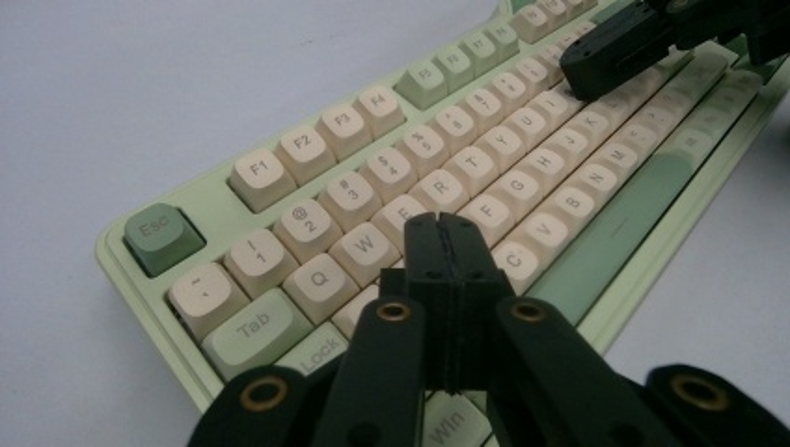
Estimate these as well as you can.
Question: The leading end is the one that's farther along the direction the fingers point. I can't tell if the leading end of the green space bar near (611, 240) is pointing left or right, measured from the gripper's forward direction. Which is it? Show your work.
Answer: Ends: upper (682, 157); lower (548, 313)
Axis, lower to upper (right, down, forward): x=0.72, y=-0.55, z=0.43
Fingers: x=0.00, y=-0.30, z=0.95
Result: right

